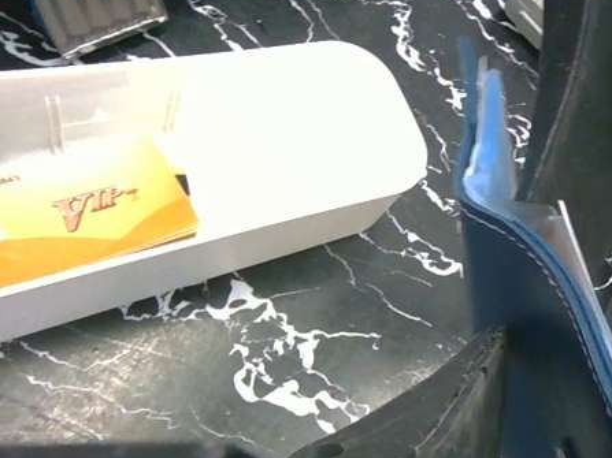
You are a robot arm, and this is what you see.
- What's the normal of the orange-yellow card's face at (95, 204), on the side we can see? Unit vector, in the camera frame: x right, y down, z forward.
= [0.25, -0.37, -0.90]
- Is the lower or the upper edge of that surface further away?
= upper
